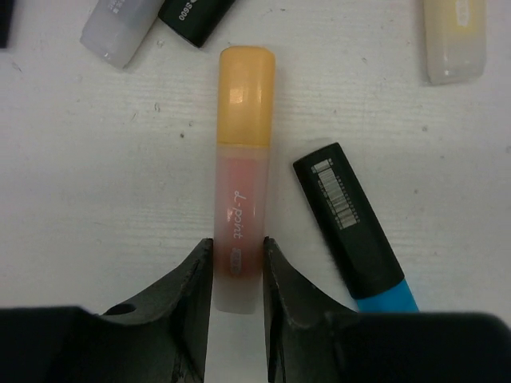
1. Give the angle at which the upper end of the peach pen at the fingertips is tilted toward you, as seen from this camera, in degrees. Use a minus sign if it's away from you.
7
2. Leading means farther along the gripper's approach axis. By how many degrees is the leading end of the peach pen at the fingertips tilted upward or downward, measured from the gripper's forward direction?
upward by 50 degrees
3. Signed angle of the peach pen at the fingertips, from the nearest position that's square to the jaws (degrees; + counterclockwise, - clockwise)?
-3
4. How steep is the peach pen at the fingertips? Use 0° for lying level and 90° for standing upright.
0 degrees
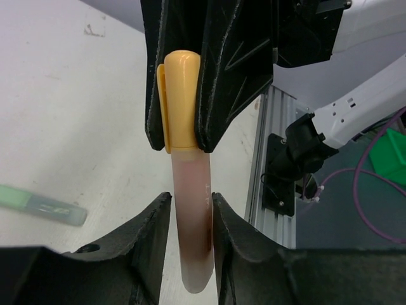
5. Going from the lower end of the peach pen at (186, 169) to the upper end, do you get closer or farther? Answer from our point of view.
closer
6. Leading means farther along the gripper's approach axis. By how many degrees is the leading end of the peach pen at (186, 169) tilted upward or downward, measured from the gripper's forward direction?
upward by 59 degrees
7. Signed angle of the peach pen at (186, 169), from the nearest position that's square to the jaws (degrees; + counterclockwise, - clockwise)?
7
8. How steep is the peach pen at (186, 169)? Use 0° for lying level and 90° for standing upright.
43 degrees
